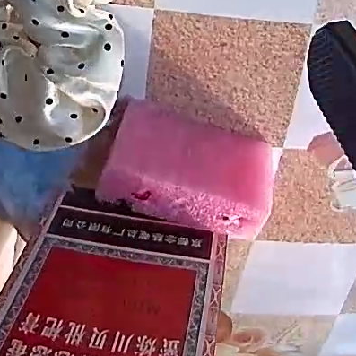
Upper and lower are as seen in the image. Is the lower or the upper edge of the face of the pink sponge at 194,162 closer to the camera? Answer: Lower.
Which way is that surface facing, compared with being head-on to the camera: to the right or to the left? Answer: Right.
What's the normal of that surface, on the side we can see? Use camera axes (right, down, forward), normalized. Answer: x=0.35, y=-0.66, z=-0.67
